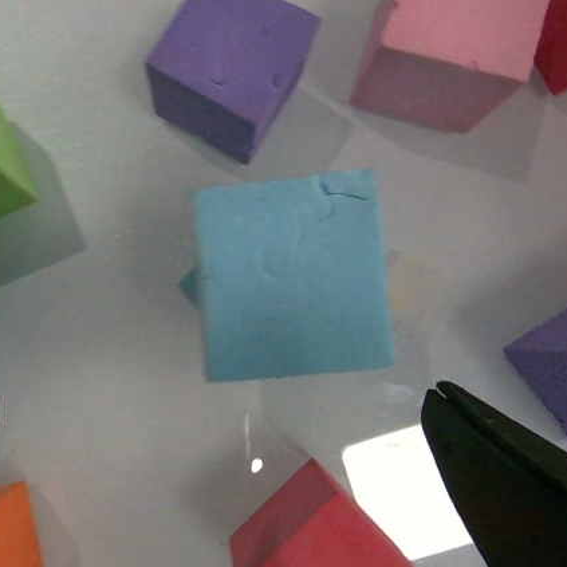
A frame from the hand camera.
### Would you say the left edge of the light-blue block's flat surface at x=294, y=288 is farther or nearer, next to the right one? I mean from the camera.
nearer

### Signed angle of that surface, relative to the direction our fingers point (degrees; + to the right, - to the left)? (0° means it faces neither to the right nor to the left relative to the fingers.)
-8

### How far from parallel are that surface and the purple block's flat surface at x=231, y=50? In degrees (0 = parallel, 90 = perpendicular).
3 degrees

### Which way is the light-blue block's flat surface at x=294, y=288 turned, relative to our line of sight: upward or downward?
upward

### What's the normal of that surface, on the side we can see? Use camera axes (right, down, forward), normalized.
(0.14, -0.15, -0.98)

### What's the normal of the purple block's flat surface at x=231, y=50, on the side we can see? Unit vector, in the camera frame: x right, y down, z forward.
(0.17, -0.12, -0.98)

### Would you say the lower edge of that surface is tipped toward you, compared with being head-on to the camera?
yes

